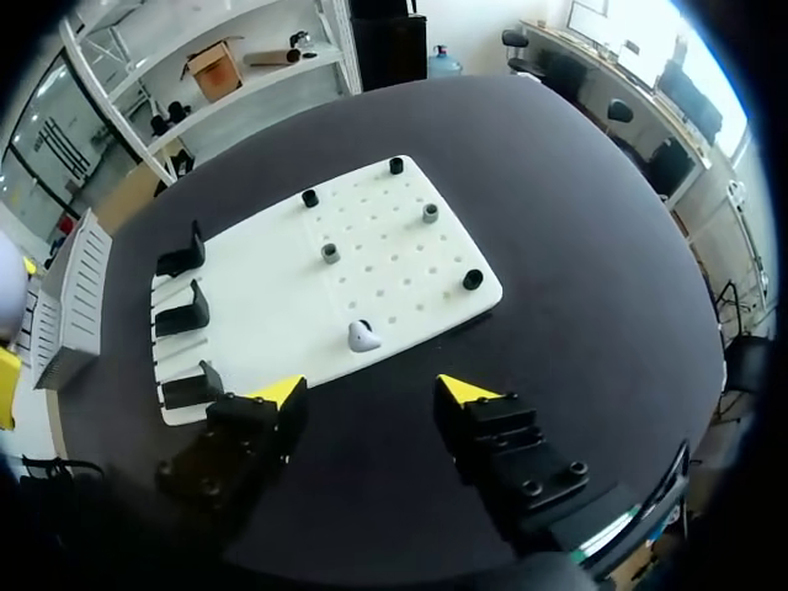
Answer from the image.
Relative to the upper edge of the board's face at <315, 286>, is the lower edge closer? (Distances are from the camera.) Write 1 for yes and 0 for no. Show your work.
Normal (right, down, forward): x=-0.03, y=-0.34, z=-0.94
Result: 1
